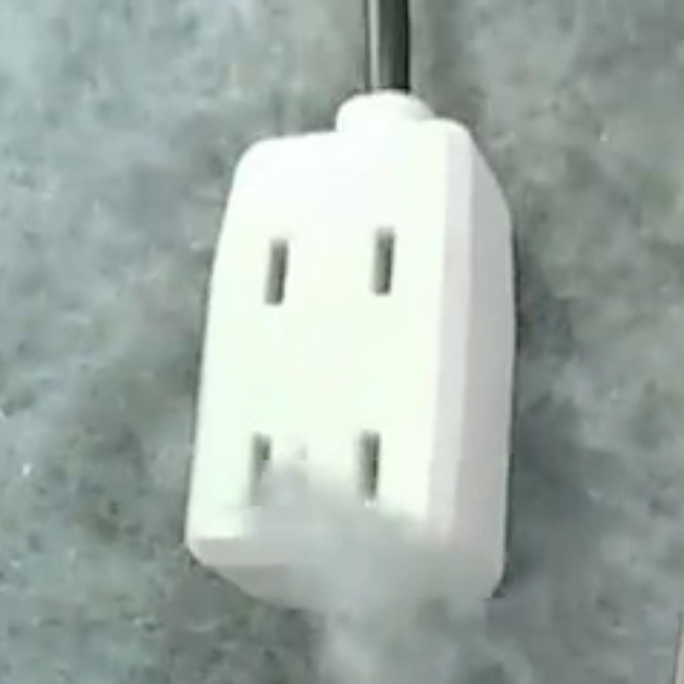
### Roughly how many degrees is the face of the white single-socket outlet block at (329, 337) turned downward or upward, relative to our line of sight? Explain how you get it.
Normal (right, down, forward): x=-0.41, y=-0.45, z=-0.80
Result: up by 30 deg

